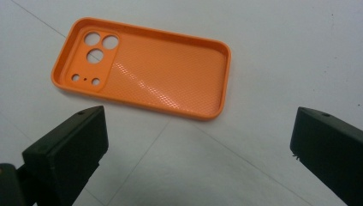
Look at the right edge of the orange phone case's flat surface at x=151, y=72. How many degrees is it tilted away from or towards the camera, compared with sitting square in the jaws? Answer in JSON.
{"direction": "towards", "degrees": 1}
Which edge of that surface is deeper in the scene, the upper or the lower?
upper
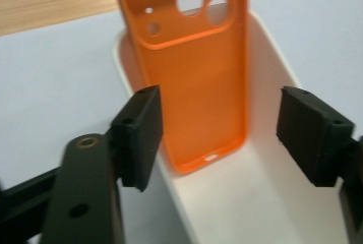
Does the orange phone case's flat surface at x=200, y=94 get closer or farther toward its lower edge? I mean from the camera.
farther
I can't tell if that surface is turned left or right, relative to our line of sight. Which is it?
right
